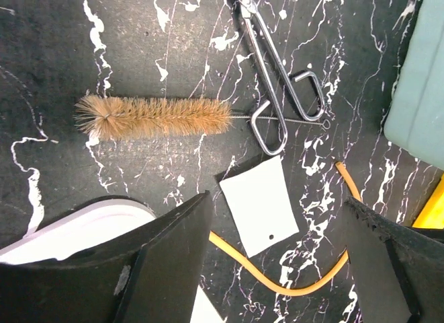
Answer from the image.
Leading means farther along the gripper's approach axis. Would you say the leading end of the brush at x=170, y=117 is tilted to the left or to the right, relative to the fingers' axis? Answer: to the right
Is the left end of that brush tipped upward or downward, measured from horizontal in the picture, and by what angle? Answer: downward by 2 deg
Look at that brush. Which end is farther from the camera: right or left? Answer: the right end
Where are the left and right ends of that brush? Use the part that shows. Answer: x=75, y=120 and x=249, y=115
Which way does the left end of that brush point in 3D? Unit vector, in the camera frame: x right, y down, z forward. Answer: x=-0.90, y=0.12, z=-0.43
